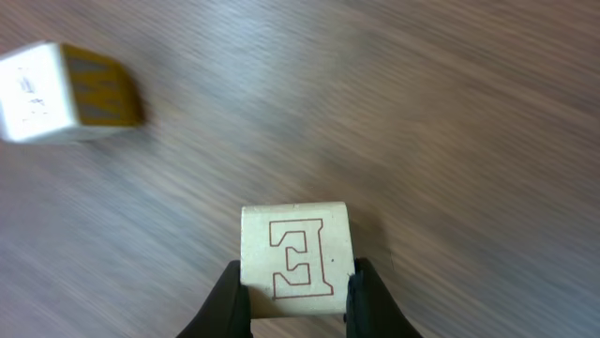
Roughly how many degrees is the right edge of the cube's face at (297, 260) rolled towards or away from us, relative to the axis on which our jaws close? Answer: Towards by 3 degrees.
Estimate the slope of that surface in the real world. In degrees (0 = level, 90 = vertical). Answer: 27 degrees.
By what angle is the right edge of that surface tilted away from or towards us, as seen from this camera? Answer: Towards by 3 degrees.
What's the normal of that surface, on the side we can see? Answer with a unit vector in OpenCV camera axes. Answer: (-0.05, -0.34, -0.94)
